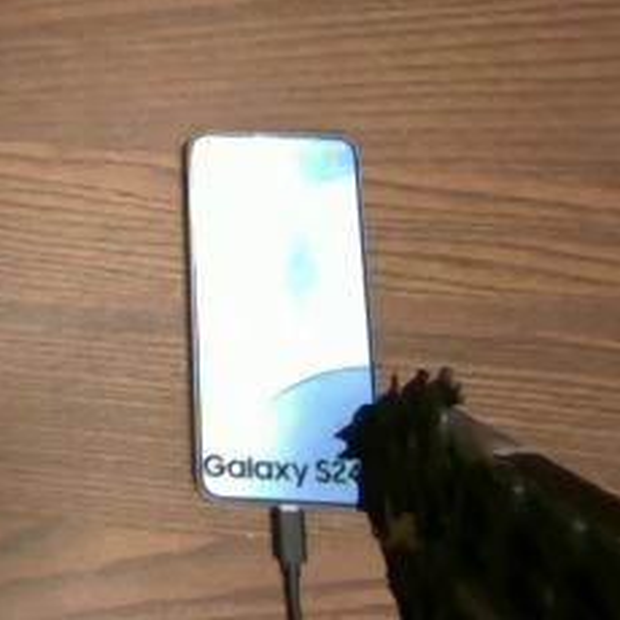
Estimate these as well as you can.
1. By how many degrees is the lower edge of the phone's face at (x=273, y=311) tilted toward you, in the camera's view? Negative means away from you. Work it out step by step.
Normal (right, down, forward): x=0.37, y=-0.06, z=-0.93
Result: 3
